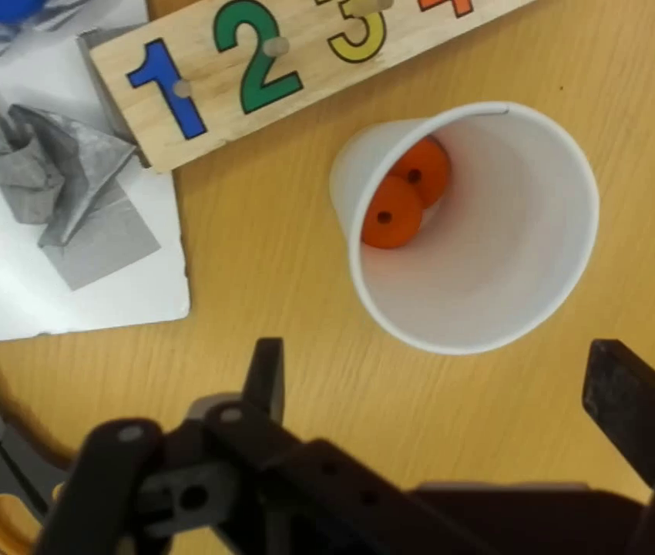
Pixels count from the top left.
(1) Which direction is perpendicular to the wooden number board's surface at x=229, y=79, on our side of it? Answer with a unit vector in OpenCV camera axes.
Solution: x=0.25, y=0.32, z=-0.91
